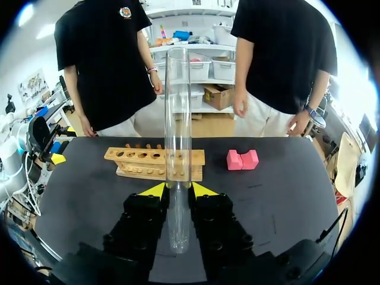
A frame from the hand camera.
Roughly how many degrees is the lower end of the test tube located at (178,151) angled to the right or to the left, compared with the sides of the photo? 1° right.
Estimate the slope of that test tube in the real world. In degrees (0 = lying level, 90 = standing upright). 38°.
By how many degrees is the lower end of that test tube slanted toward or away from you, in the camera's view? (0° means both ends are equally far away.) 1° toward.
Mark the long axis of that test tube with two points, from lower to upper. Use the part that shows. (181,253) and (178,47)
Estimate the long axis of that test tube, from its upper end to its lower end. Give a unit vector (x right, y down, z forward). [0.02, 1.00, -0.08]
